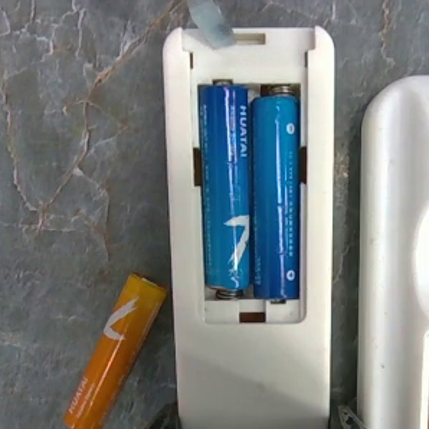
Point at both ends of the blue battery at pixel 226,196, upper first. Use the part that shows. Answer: 223,84 and 228,298
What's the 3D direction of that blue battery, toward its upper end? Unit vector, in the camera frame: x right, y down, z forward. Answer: x=-0.02, y=-1.00, z=0.05
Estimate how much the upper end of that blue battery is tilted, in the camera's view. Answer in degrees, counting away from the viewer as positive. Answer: 5
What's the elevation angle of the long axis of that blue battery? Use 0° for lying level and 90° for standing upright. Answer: 1 degree.
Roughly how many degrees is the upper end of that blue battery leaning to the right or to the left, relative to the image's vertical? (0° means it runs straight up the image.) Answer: Left by 1 degree.
